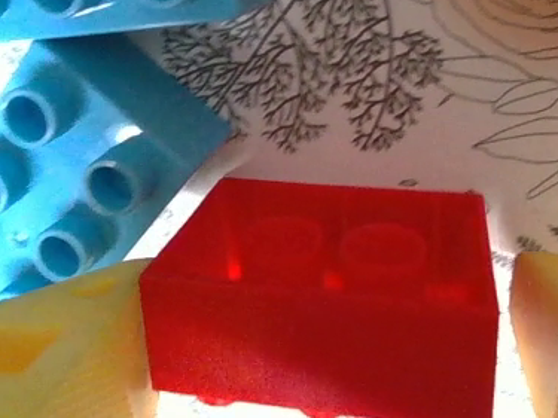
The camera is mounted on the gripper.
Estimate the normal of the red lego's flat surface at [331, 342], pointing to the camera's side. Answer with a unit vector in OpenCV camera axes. x=-0.26, y=0.43, z=-0.86
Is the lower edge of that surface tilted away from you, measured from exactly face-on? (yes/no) Yes.
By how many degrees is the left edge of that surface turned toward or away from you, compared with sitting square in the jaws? Away by 10 degrees.
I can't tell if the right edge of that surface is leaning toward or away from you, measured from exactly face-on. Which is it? Toward.
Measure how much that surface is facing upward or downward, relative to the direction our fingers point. Up by 13 degrees.
